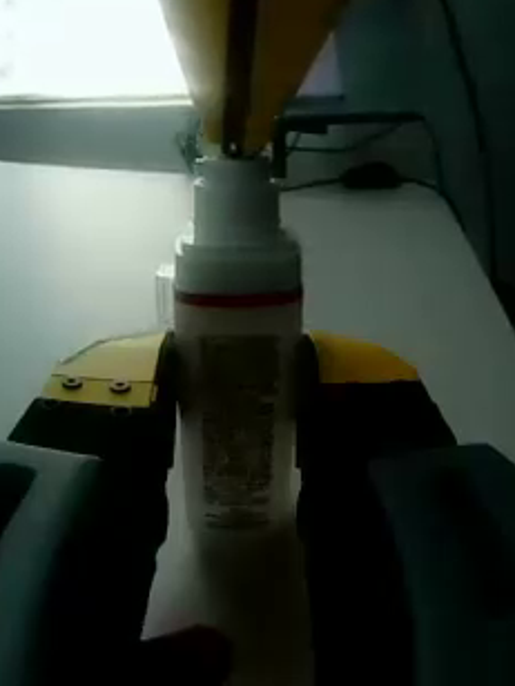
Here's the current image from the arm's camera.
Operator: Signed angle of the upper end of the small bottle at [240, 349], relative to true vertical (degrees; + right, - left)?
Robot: 1
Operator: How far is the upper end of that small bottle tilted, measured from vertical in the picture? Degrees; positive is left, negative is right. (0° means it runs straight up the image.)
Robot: -2
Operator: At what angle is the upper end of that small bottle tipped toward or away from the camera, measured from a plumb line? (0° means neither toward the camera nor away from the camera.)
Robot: away from the camera by 6 degrees
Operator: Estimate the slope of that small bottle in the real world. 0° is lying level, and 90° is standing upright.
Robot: 84 degrees
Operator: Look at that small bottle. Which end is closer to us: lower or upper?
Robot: the upper end
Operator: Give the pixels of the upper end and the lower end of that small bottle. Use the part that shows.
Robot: [244, 159] and [232, 534]
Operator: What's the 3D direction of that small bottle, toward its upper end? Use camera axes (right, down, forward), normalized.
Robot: (0.03, -0.92, -0.38)
